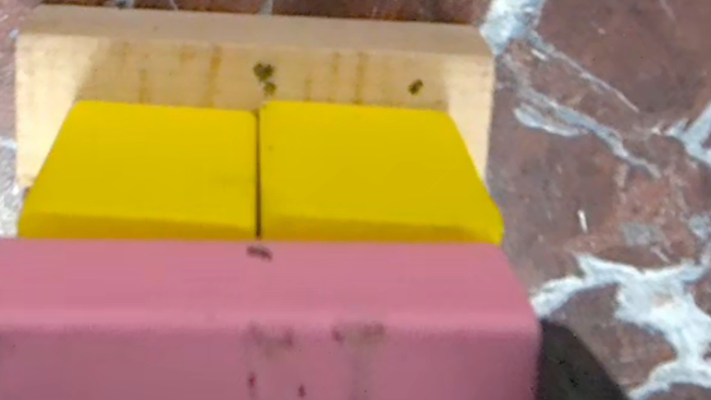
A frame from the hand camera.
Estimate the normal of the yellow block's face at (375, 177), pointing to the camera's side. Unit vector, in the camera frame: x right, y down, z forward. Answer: [0.11, -0.80, -0.59]
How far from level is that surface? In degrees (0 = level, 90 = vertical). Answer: 83°
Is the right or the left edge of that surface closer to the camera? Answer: the left edge
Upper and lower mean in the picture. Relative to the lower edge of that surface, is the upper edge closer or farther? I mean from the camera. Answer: farther
